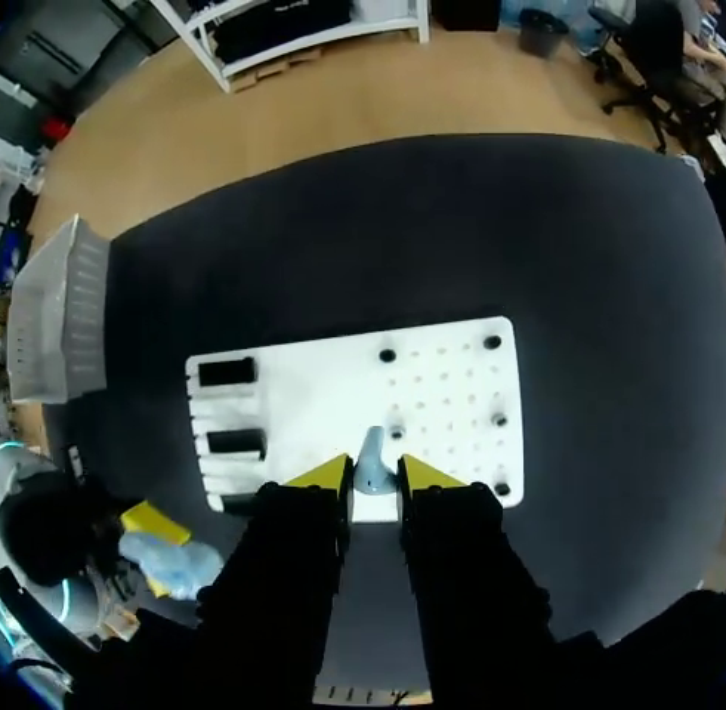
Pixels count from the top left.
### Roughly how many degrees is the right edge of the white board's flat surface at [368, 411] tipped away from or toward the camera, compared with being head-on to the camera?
9° toward the camera

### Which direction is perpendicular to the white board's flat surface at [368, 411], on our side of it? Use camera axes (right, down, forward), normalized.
x=-0.18, y=-0.02, z=-0.98

